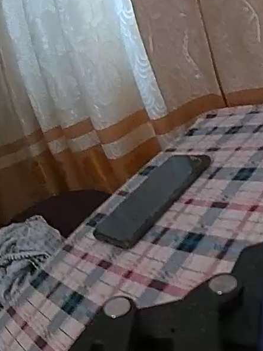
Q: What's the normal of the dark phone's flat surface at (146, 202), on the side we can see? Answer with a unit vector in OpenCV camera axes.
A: [-0.43, -0.82, -0.38]
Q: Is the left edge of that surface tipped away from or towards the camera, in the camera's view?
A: away
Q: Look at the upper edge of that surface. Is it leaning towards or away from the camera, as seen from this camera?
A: away
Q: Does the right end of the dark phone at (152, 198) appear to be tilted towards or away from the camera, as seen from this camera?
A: away
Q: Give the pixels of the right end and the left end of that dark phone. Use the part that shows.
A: (204, 150) and (102, 246)
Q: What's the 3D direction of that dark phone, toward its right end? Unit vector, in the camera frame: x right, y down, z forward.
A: [0.71, -0.57, 0.42]
